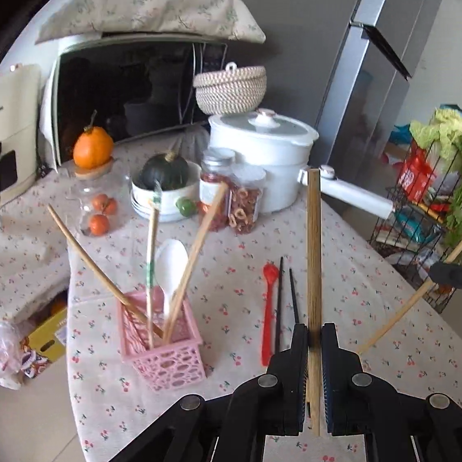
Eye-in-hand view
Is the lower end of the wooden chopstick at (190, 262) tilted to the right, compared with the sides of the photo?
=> No
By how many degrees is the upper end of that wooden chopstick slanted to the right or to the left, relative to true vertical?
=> To the right by 30°
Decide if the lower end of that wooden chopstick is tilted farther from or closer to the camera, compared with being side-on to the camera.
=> Farther from the camera
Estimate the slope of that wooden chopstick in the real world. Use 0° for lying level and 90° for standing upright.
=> 53°
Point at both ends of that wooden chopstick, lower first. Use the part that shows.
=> (165, 343) and (224, 183)
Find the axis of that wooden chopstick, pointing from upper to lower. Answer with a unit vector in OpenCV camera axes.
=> x=-0.41, y=0.91, z=0.10
